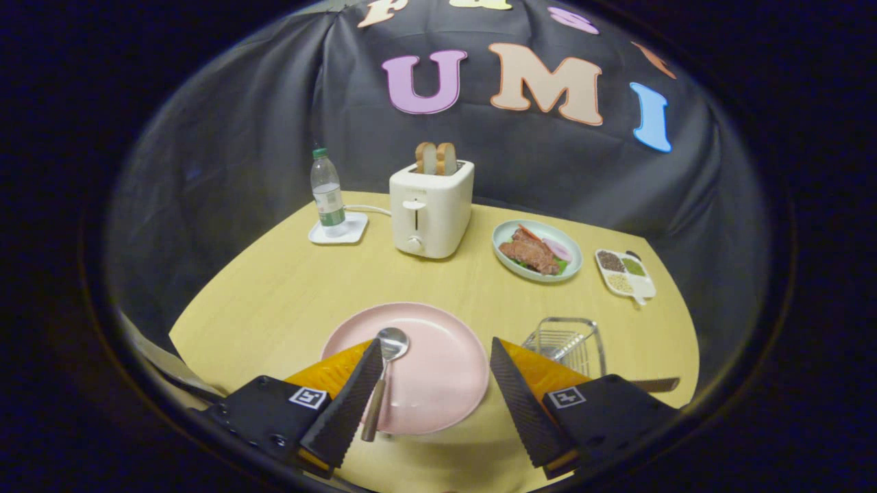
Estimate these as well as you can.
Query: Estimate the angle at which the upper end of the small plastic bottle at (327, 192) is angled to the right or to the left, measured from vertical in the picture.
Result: to the left by 12 degrees
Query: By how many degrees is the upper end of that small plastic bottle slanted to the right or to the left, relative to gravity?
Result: to the right by 1 degree
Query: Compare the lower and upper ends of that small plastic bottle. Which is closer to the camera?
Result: the upper end
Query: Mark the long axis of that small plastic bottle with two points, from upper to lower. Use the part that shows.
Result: (319, 148) and (338, 236)
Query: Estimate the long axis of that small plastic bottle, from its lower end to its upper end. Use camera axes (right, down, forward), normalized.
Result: x=-0.01, y=-0.84, z=-0.55
